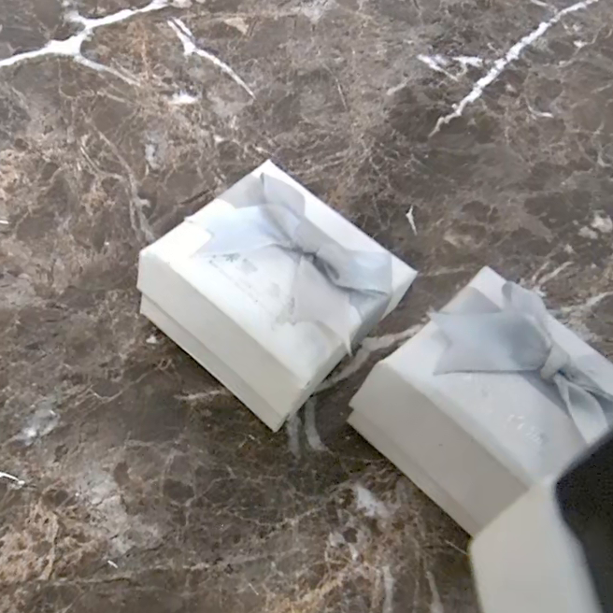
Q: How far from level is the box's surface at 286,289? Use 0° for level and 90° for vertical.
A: 6 deg.
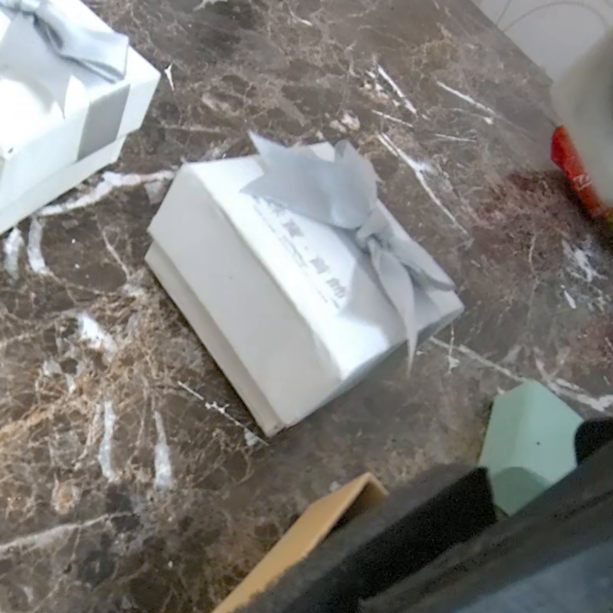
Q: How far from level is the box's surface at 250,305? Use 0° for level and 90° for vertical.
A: 86 deg.
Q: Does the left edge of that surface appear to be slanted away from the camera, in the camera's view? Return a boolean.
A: True
